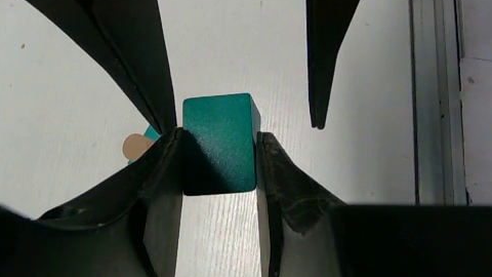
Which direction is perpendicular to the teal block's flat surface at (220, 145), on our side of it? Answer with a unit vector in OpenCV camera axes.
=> (-0.12, -0.25, -0.96)
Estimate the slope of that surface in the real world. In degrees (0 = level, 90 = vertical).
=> 8°
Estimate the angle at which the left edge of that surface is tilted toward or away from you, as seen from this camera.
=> 10° away from me
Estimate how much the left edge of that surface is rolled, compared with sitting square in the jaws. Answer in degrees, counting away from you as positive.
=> 7
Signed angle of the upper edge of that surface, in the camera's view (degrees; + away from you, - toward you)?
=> 14
